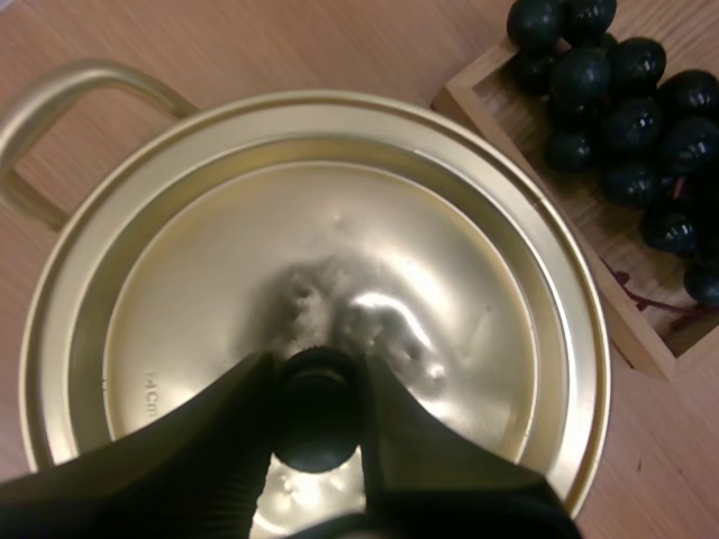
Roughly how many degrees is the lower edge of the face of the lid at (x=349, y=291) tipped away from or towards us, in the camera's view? 8° away
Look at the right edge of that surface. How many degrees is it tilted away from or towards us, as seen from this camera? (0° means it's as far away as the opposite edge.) 0°
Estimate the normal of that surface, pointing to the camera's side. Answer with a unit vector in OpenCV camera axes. x=0.02, y=0.09, z=-1.00
